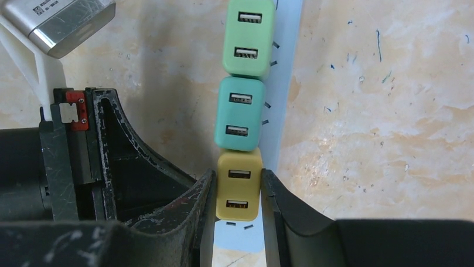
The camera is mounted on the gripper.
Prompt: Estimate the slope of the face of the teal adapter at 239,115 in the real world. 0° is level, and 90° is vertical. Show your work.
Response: Normal (right, down, forward): (-0.14, 0.12, -0.98)
Up: (-0.10, 0.16, -0.98)
Result: 3°.

